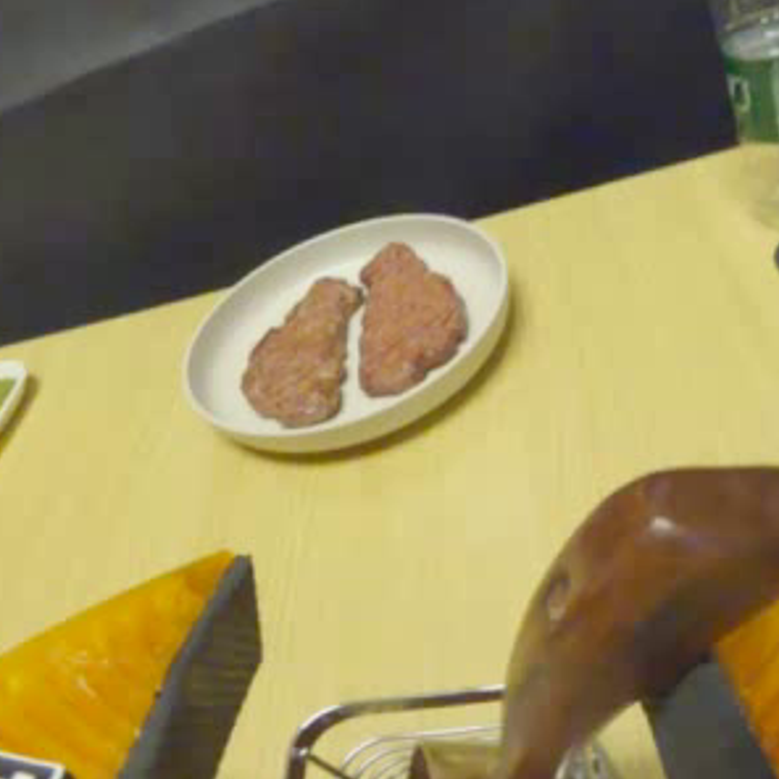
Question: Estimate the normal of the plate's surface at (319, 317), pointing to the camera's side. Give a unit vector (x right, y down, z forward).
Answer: [-0.38, -0.66, -0.64]

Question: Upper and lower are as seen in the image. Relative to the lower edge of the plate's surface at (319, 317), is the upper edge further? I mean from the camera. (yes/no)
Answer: yes

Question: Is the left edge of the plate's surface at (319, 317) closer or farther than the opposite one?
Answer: farther

